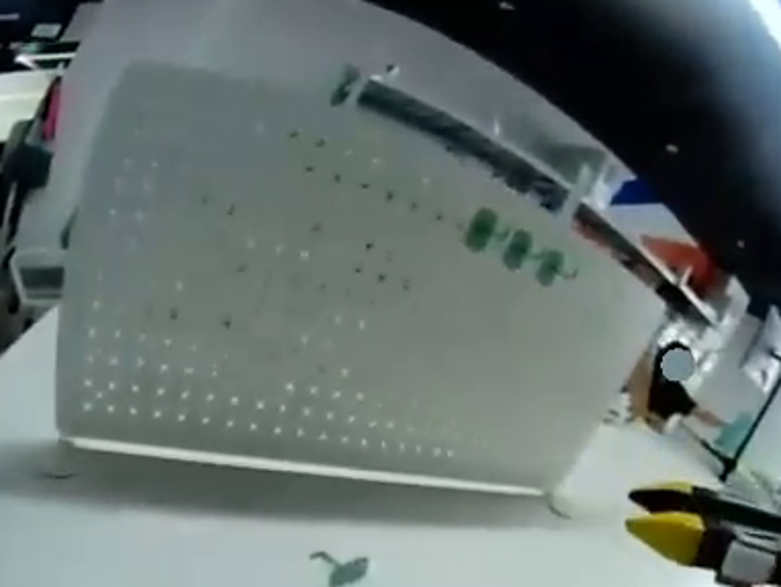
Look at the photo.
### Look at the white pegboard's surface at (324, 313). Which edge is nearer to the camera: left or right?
left

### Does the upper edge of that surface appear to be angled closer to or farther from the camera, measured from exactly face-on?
closer

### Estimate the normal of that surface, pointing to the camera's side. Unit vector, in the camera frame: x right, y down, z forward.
[0.32, 0.27, -0.91]

